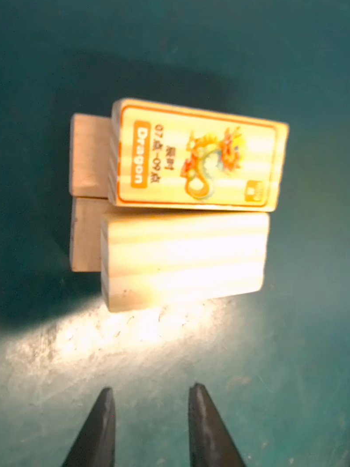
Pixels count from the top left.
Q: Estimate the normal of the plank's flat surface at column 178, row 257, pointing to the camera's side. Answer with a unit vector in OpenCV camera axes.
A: [0.41, 0.20, -0.89]
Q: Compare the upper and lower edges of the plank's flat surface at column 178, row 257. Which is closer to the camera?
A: Upper
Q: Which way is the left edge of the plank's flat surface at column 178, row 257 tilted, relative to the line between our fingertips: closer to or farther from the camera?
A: Closer
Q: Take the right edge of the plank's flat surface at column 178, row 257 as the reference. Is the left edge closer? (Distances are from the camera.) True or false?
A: True
